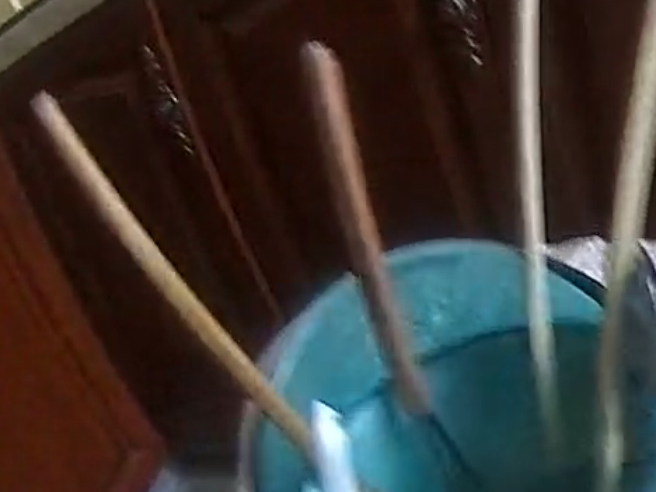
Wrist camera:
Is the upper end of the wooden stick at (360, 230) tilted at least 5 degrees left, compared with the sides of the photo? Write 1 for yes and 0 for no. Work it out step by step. Ends: upper (318, 38); lower (421, 418)
Result: 1
